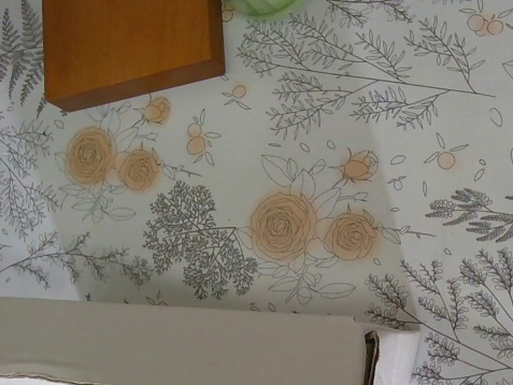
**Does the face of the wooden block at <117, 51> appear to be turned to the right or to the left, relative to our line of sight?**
to the left

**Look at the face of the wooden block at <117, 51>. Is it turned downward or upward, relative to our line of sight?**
upward

